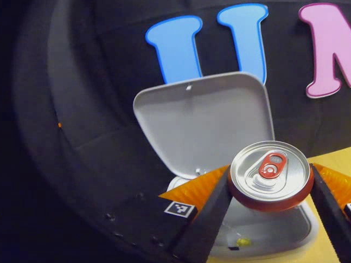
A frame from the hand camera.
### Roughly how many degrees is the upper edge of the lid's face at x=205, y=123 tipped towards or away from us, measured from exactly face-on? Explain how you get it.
Normal (right, down, forward): (-0.25, 0.60, -0.76)
Result: 34° towards us

